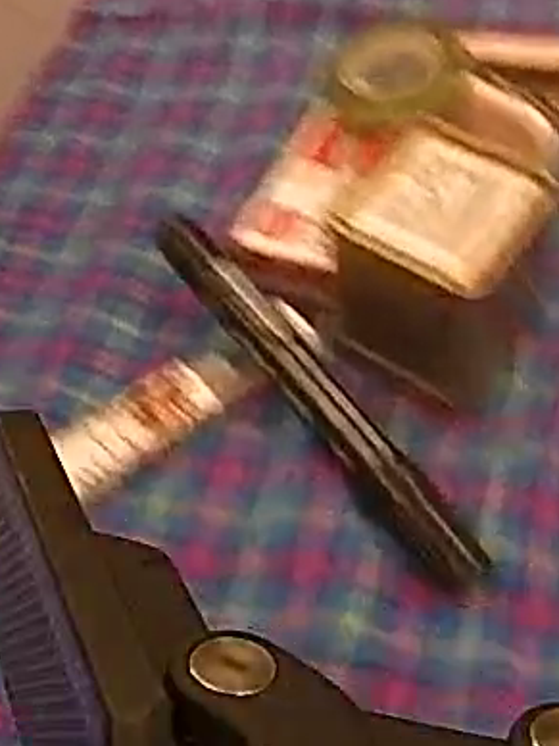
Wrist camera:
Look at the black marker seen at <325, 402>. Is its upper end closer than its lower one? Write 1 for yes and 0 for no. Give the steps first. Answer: Ends: upper <168, 218>; lower <474, 590>
Axis, lower to upper (right, down, forward): (-0.58, -0.68, 0.45)
Result: 0
